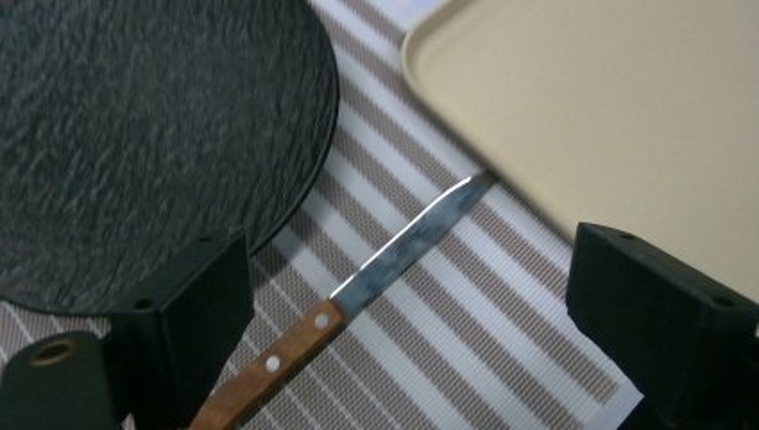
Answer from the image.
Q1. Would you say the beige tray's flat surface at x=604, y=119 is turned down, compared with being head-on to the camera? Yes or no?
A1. no

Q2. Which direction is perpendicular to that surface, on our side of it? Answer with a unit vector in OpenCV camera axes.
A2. (-0.03, -0.30, -0.95)

